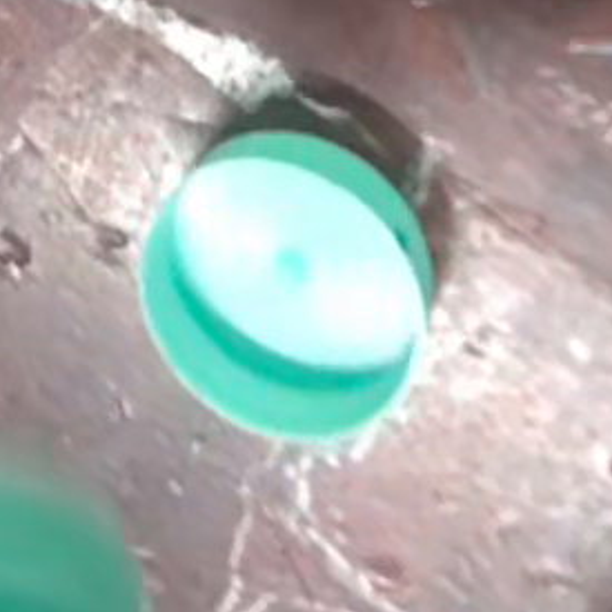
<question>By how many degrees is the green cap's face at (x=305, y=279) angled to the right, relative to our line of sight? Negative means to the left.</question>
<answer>-16</answer>
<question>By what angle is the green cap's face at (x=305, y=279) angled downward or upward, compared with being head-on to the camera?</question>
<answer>downward by 29 degrees</answer>
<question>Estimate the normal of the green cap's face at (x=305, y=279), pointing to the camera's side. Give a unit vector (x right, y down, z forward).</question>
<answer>(-0.25, 0.48, -0.84)</answer>
